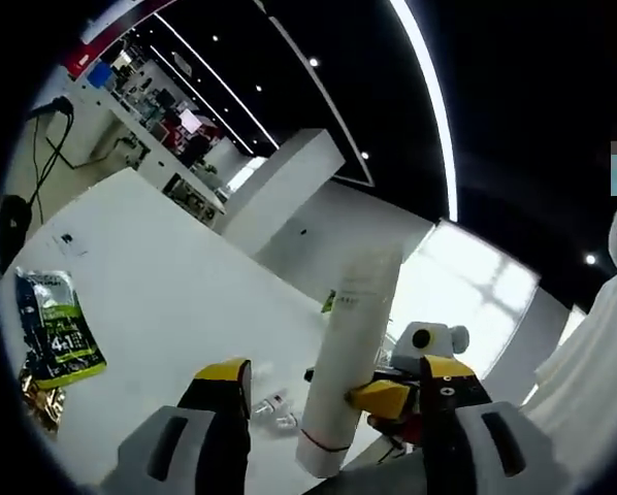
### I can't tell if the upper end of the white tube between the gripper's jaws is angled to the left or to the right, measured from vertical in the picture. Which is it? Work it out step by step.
Ends: upper [377, 243]; lower [307, 473]
Result: Right.

